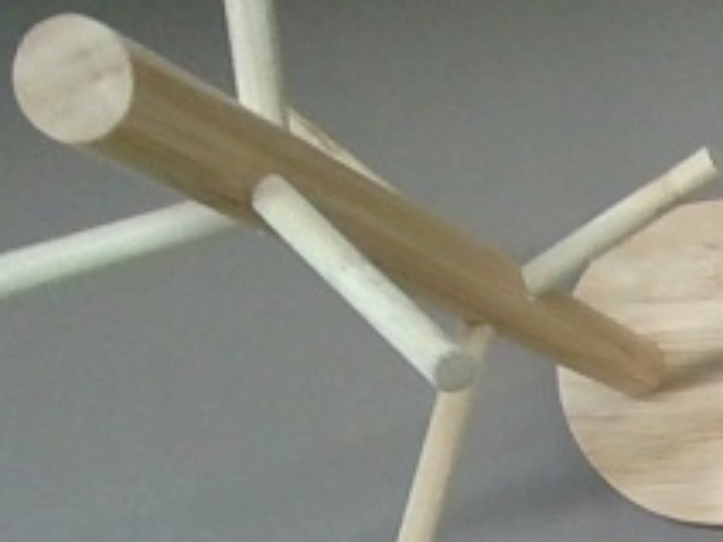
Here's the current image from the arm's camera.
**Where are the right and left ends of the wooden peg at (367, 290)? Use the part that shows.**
(466, 386) and (258, 185)

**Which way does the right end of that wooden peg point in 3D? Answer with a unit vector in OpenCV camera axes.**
x=0.43, y=0.44, z=-0.79

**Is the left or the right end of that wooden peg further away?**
The left end

